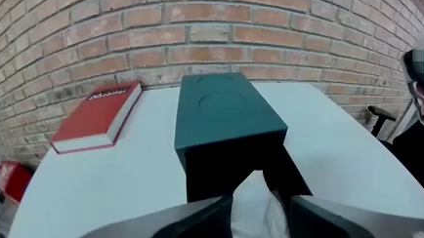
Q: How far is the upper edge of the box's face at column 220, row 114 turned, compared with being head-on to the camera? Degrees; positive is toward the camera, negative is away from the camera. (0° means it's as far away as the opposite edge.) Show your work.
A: Normal (right, down, forward): [-0.08, -0.80, -0.59]
Result: -55
